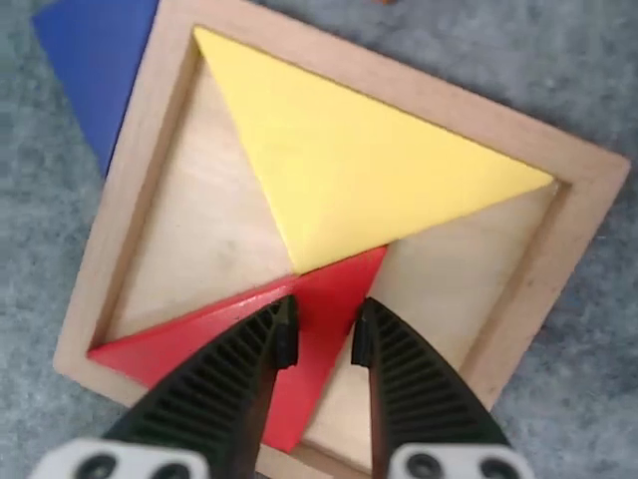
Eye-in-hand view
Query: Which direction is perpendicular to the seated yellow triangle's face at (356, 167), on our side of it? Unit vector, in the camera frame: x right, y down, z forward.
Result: (-0.18, 0.20, -0.96)
